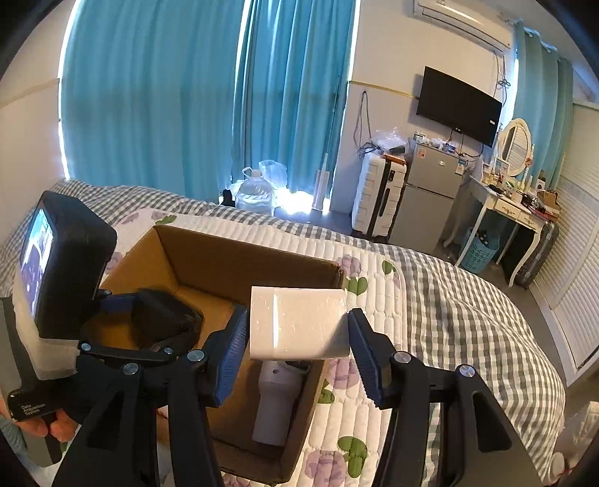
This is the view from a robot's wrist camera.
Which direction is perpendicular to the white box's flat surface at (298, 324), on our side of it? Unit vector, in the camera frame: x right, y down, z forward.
[0.07, -0.45, -0.89]

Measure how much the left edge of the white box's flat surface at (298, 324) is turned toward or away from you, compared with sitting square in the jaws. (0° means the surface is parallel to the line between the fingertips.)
Toward by 4 deg

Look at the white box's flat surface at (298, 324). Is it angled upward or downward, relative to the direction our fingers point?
Up

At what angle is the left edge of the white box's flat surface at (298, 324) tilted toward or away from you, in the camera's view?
Toward by 4 deg

